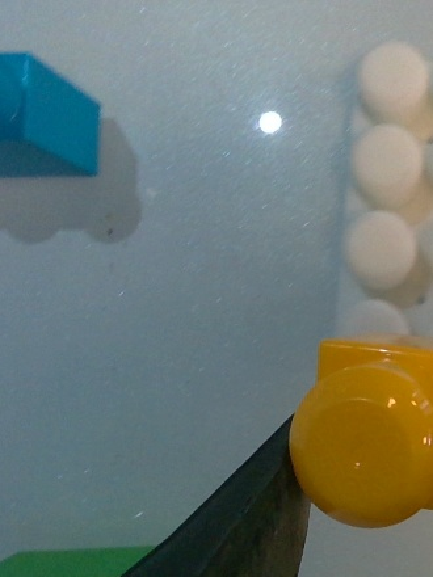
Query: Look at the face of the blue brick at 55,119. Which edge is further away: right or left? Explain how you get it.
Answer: Normal (right, down, forward): x=0.92, y=0.04, z=-0.38
Result: right
